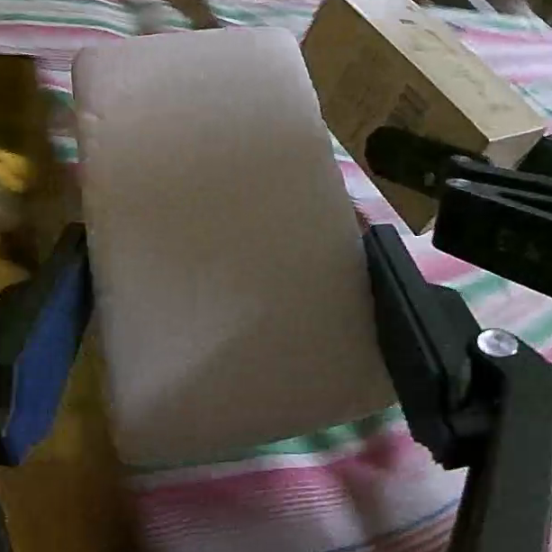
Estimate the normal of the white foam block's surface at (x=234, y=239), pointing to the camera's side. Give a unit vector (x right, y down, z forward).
(0.16, -0.18, -0.97)
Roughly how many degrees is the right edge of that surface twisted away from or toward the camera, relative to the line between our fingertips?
Away from the camera by 4 degrees.
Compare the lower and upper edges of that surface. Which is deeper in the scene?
The upper edge.
